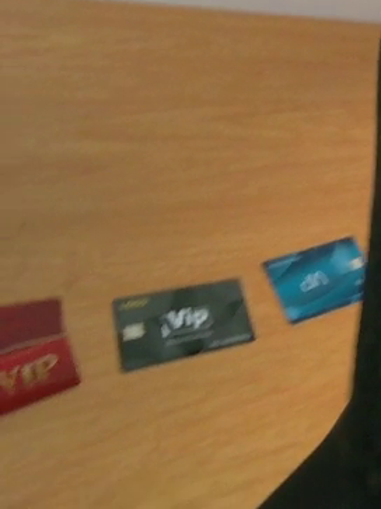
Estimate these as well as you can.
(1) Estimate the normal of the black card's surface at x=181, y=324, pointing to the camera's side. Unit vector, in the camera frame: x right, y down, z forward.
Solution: x=0.09, y=-0.54, z=-0.84
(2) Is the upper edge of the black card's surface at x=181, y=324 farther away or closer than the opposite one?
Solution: farther away
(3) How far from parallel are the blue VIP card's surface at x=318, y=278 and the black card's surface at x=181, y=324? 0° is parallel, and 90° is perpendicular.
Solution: 0 degrees
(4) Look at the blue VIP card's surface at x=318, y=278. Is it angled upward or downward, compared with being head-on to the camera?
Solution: upward
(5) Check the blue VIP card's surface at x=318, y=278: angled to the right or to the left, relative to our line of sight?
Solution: to the right
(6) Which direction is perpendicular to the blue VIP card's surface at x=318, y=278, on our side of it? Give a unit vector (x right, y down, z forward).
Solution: x=0.08, y=-0.54, z=-0.84
